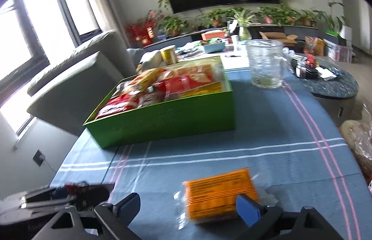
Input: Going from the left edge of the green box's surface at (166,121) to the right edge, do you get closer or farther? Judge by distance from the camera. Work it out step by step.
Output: Normal (right, down, forward): x=-0.10, y=0.58, z=-0.81
Result: Closer
